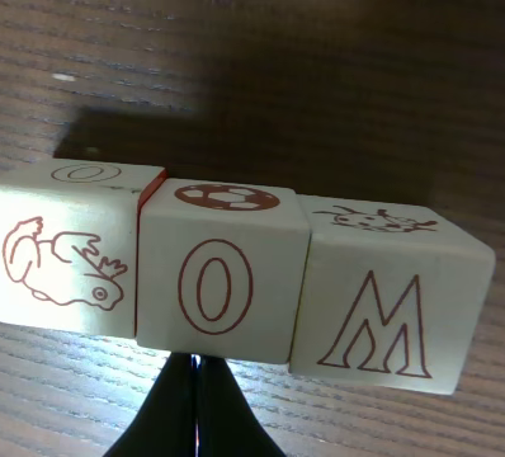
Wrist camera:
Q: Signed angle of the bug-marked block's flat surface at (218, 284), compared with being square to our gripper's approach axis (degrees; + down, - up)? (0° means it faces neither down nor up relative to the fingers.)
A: -8
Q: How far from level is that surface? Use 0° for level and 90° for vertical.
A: 1 deg
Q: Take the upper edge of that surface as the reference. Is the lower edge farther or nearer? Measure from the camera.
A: farther
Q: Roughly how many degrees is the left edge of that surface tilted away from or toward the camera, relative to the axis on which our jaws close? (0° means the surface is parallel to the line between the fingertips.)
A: away by 7 deg
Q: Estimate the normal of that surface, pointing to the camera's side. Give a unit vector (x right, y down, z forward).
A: [0.02, 0.29, -0.96]
